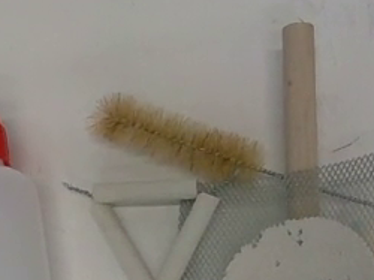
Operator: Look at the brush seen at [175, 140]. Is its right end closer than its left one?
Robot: Yes
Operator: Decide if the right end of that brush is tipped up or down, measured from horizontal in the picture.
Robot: Down
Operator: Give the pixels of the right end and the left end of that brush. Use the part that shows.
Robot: [259, 171] and [95, 111]
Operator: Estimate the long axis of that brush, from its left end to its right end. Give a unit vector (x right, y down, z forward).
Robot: [0.89, 0.34, -0.31]
